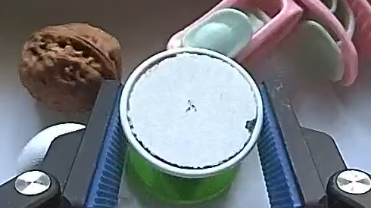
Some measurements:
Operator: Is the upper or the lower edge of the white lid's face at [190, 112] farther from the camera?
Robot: the upper edge
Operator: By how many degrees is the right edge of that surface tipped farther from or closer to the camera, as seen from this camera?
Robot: farther from the camera by 4 deg
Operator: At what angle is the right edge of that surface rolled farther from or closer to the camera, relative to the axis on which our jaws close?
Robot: farther from the camera by 3 deg
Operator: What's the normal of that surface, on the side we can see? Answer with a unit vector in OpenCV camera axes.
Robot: x=0.06, y=-0.41, z=-0.91
